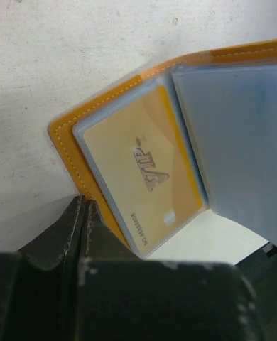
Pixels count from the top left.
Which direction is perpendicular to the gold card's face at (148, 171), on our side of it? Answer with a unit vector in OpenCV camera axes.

x=0.55, y=0.15, z=-0.82

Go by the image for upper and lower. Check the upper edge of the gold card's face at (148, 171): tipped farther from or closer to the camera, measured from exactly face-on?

Closer.

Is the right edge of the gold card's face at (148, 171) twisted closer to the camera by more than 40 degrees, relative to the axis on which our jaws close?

No.

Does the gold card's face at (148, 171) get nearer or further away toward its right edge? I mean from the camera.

Further away.

